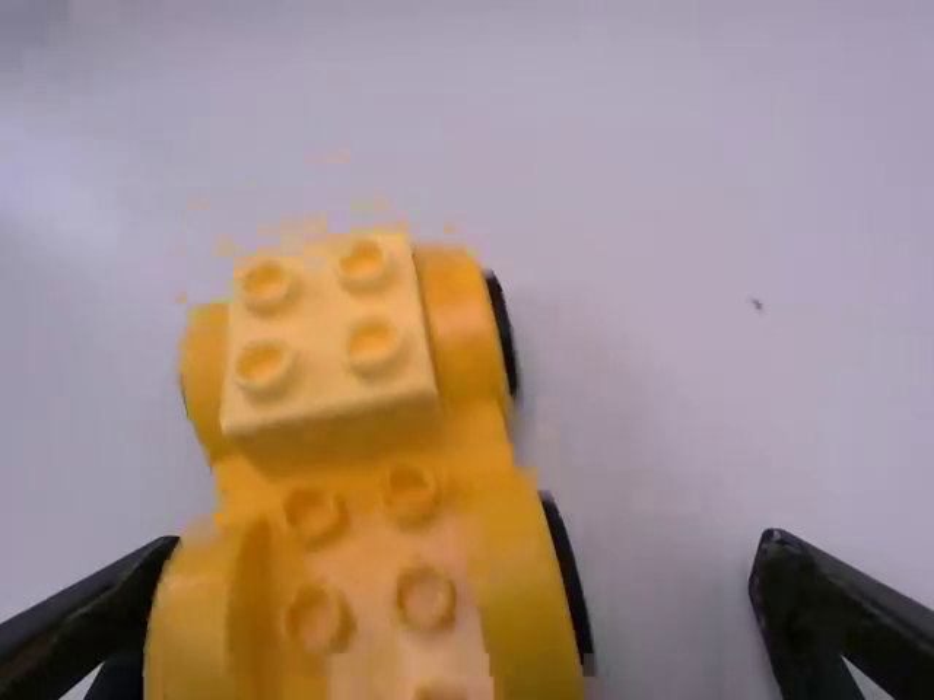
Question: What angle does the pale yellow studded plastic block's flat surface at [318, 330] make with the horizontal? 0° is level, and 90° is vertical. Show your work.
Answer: Normal (right, down, forward): [-0.07, -0.54, -0.84]
Up: [-0.11, -0.55, -0.83]
Result: 3°

